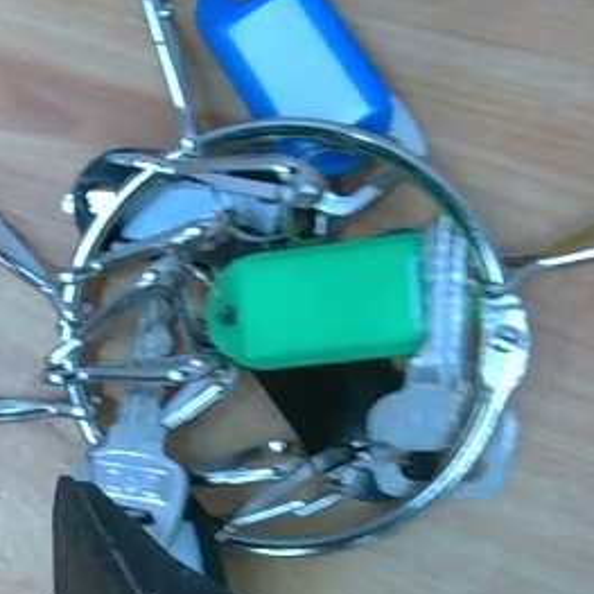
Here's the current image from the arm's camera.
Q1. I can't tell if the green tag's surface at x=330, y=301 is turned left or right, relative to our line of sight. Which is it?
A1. right

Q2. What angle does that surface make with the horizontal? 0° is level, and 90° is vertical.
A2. 10°

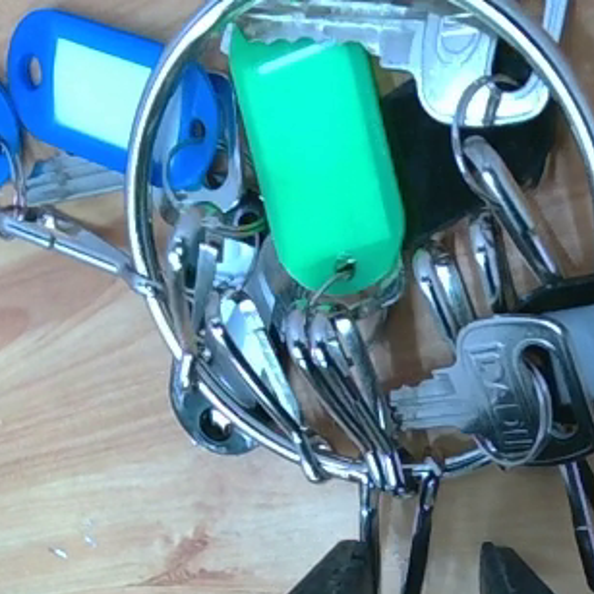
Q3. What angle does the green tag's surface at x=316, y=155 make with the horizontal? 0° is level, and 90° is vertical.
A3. 12°

